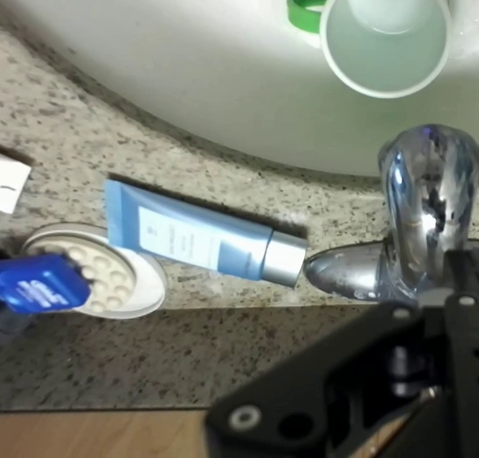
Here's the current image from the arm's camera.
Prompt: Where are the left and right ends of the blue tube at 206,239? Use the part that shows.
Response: 95,209 and 302,265

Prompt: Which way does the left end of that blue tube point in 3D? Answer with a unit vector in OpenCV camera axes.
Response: [-0.95, -0.27, 0.17]

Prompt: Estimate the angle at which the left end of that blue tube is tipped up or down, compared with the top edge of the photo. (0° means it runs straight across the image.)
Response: 15 degrees up

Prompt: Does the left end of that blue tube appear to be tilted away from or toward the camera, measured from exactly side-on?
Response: away from the camera

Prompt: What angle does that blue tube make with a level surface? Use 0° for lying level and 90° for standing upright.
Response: 5 degrees

